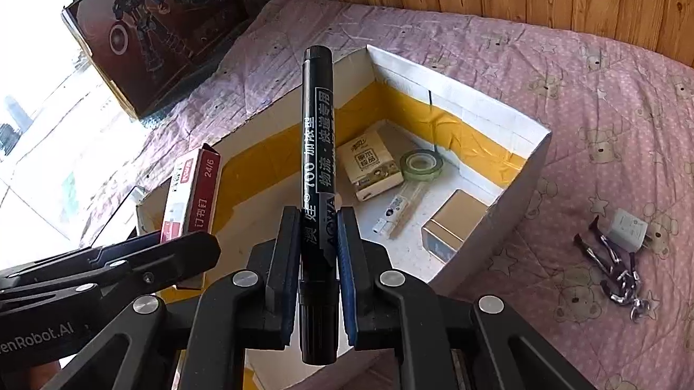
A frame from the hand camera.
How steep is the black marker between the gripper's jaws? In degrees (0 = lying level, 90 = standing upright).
21 degrees

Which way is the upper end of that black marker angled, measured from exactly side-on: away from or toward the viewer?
away

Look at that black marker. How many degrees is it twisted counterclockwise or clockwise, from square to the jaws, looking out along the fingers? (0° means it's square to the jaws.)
0 degrees

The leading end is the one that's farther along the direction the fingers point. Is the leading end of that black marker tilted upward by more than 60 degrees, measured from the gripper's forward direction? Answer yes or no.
no

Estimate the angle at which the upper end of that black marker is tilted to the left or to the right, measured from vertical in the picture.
0 degrees

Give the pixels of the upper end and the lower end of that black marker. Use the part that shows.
(317, 45) and (318, 365)

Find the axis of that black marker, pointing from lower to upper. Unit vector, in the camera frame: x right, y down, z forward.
(-0.03, -0.98, 0.22)

